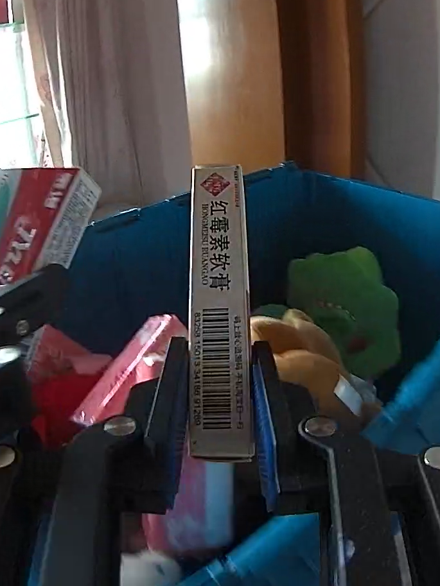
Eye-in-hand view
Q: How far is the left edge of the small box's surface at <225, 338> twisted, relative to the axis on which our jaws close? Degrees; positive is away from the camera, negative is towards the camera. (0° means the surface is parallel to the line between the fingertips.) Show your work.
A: Normal (right, down, forward): (0.02, -0.33, -0.94)
Line between the fingertips: (1.00, 0.00, 0.01)
Result: 0
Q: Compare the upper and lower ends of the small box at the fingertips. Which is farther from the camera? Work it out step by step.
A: Ends: lower <222, 461>; upper <219, 166>
Axis, upper to lower (right, down, forward): (0.01, 0.94, -0.33)
Result: The upper end.
